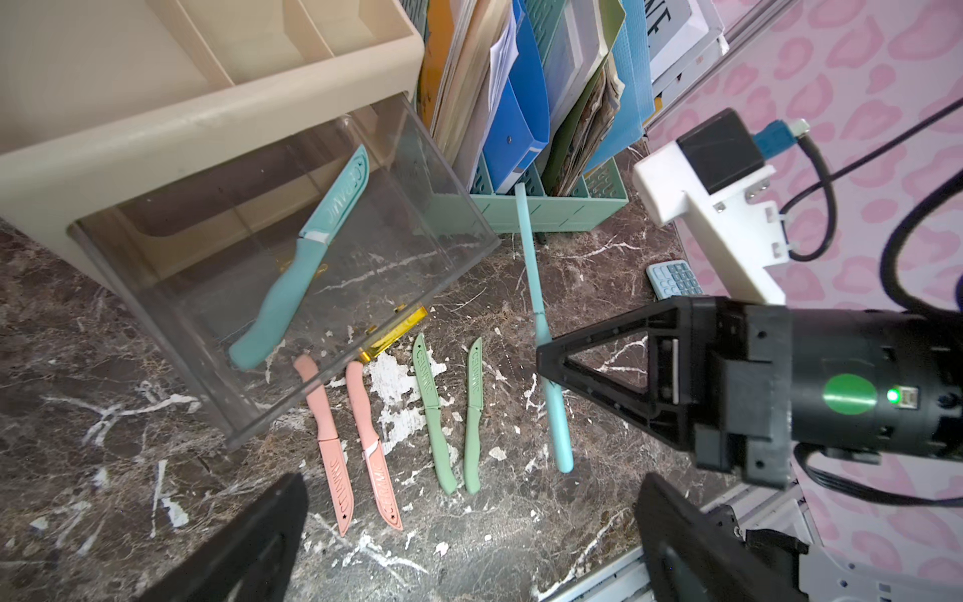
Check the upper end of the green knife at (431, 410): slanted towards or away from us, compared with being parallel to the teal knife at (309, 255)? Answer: Towards.
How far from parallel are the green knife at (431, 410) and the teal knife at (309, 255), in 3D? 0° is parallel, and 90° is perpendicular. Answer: 32 deg.
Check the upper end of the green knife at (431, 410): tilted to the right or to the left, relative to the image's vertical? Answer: Left.
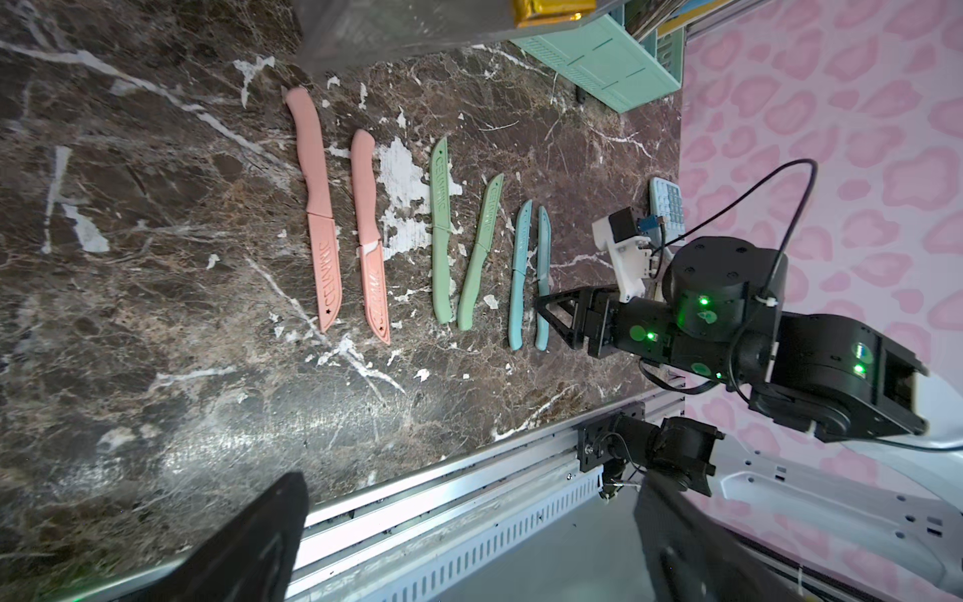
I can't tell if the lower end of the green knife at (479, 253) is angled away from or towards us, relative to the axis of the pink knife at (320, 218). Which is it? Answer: Towards.
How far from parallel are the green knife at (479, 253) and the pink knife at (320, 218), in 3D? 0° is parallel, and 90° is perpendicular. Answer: 25 deg.
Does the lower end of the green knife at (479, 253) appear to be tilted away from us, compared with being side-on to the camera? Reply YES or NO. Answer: NO
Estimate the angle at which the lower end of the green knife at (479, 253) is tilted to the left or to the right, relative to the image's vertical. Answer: 13 deg left.
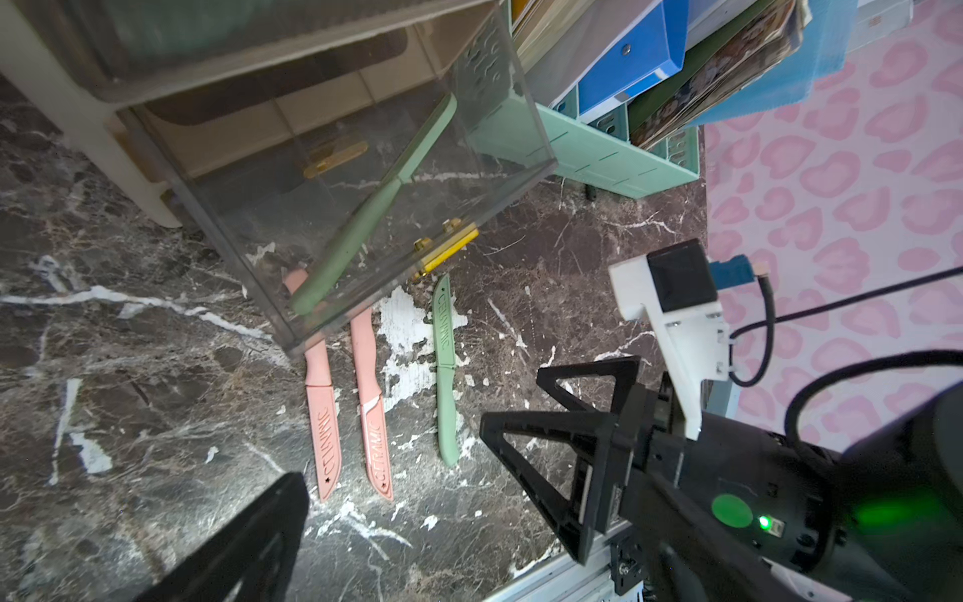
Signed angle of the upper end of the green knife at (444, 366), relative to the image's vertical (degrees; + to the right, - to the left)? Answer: -2
